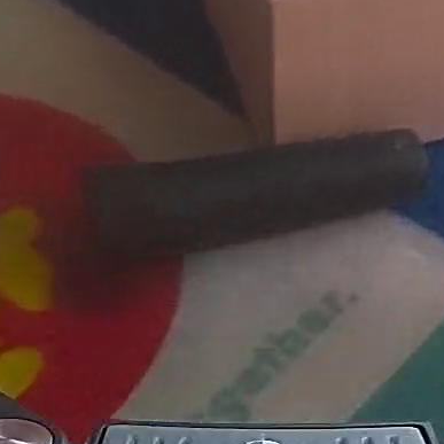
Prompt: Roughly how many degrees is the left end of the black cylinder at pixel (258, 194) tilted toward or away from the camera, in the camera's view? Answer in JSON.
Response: {"direction": "toward", "degrees": 16}

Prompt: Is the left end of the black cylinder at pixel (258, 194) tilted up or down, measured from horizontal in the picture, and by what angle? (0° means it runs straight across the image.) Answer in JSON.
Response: {"direction": "down", "degrees": 10}

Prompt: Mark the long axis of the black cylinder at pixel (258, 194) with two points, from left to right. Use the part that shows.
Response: (88, 221) and (427, 161)

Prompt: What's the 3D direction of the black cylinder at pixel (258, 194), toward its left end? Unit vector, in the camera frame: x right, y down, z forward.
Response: x=-0.96, y=0.17, z=-0.21

